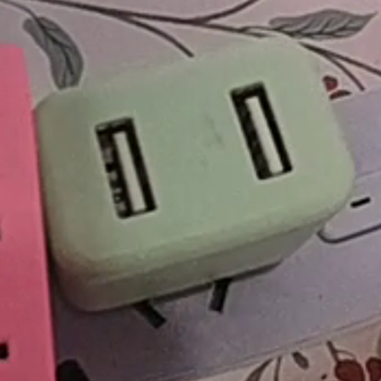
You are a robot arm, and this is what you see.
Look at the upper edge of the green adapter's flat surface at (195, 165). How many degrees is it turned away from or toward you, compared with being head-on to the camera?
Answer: Away from me by 14°
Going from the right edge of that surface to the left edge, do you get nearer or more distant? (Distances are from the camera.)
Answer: Nearer
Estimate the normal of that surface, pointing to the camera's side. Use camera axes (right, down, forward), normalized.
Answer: [0.16, -0.21, -0.97]
